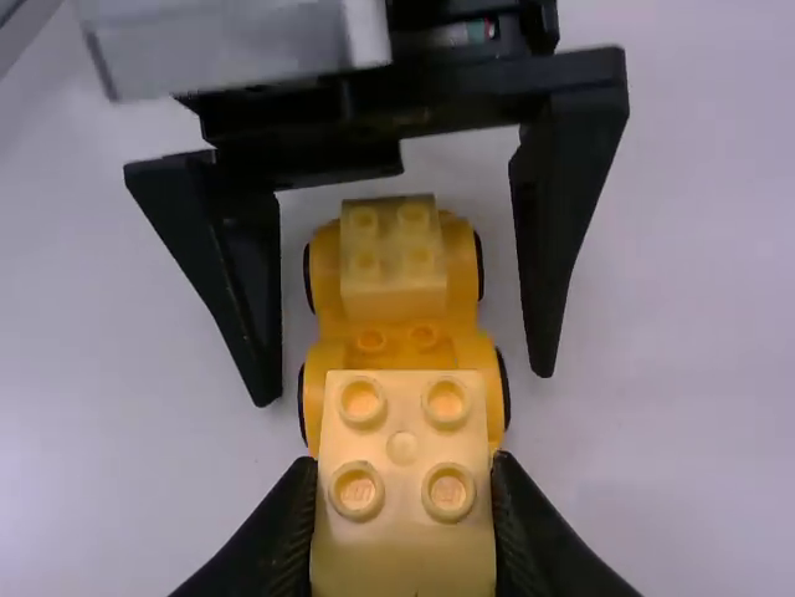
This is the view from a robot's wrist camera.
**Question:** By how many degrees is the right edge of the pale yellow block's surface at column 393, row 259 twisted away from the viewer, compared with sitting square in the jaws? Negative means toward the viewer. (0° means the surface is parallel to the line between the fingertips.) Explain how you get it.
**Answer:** Normal (right, down, forward): (-0.07, -0.46, -0.89)
Line between the fingertips: (1.00, -0.01, -0.01)
Result: -3

